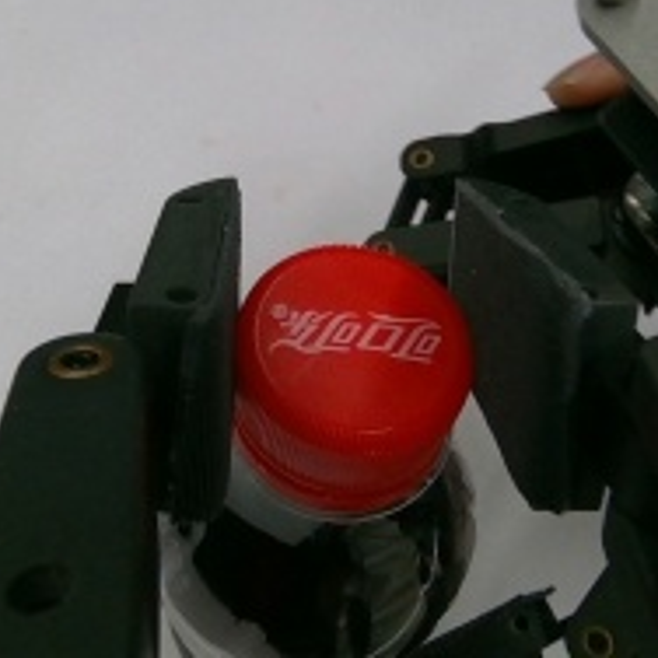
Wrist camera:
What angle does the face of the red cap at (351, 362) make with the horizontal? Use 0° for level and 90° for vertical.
5°

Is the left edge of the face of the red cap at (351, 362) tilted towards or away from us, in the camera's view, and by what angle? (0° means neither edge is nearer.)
7° towards

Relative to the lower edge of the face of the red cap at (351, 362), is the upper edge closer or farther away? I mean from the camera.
farther away

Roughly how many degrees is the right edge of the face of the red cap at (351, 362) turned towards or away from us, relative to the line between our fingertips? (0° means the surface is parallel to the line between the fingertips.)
2° away

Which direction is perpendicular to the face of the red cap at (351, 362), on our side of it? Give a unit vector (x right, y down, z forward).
(0.08, -0.45, -0.89)

